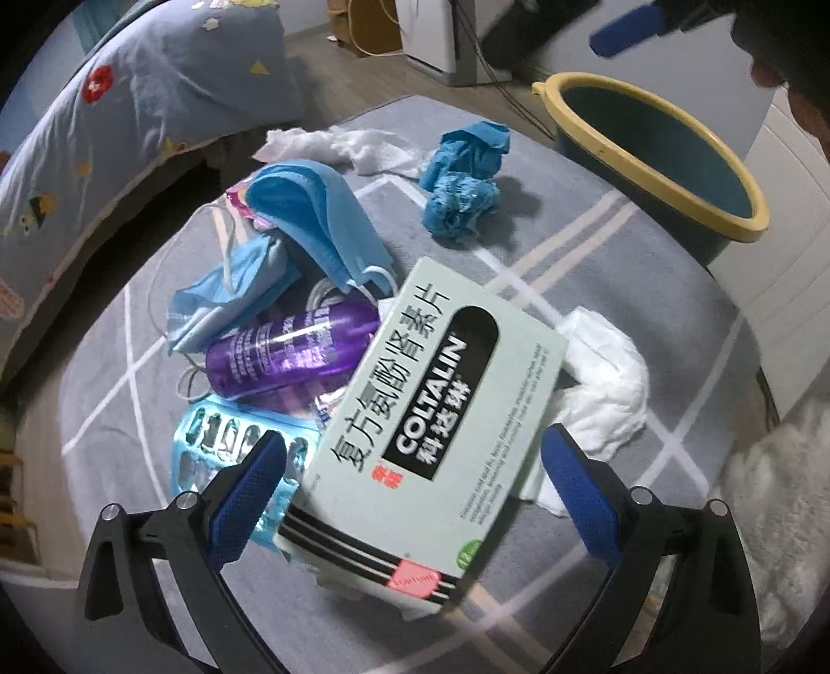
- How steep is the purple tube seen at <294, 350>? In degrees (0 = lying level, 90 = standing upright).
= 0°
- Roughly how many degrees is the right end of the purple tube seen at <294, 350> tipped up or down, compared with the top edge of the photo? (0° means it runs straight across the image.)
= up by 17°
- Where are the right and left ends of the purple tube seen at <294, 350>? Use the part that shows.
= <381, 324> and <208, 377>
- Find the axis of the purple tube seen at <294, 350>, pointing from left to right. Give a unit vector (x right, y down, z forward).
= x=0.96, y=-0.27, z=-0.01
